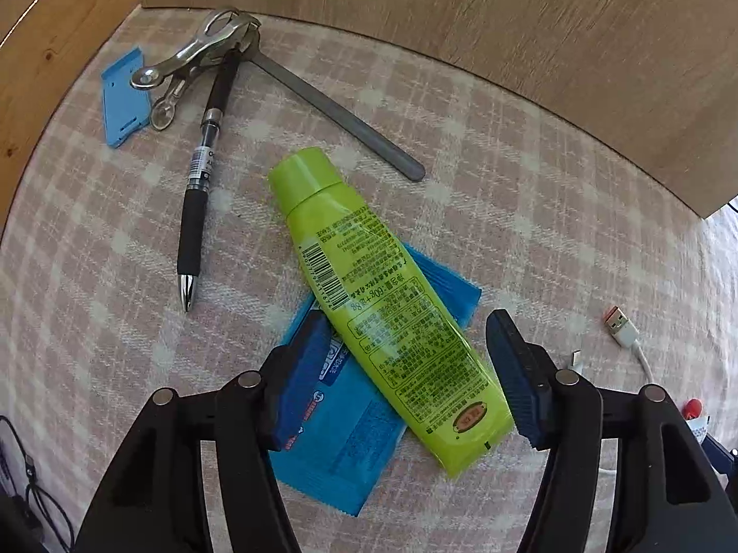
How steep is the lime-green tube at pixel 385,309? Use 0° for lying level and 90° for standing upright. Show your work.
Ends: upper 291,154; lower 489,454
Axis, lower to upper (right, down, forward): (-0.53, -0.84, -0.05)
Up: (0.09, -0.12, -0.99)
Result: 6 degrees
